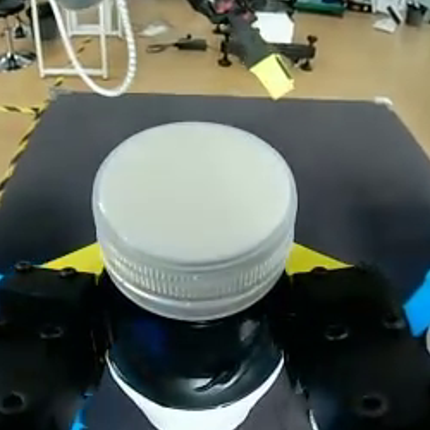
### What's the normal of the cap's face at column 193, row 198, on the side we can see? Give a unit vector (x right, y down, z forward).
[0.05, -0.50, -0.86]

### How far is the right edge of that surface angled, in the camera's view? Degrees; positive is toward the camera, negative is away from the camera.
-1

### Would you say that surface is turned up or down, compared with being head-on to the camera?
Up.

